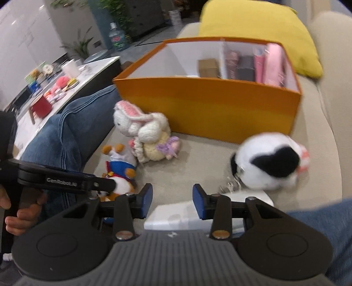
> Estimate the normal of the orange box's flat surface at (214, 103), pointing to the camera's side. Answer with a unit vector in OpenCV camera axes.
x=-0.39, y=0.76, z=-0.52
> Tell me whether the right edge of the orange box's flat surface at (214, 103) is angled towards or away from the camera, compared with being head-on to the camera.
Towards.
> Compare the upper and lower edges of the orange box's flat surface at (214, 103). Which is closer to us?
Upper.
